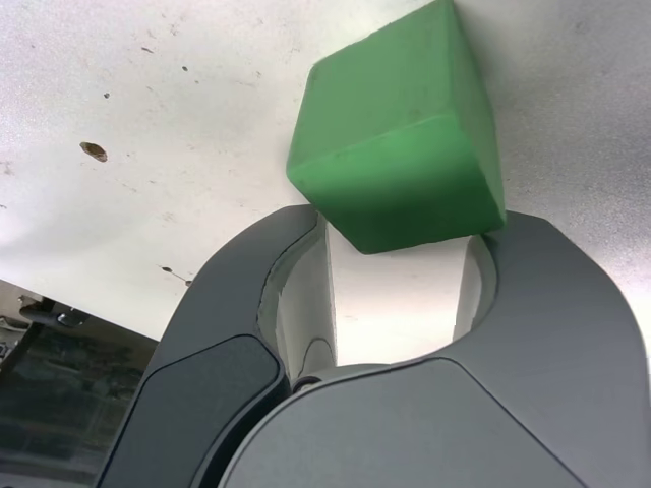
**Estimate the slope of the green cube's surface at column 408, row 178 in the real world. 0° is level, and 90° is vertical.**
4°

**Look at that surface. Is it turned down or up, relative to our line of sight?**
down

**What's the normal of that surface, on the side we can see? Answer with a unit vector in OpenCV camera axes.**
[-0.19, 0.82, -0.55]

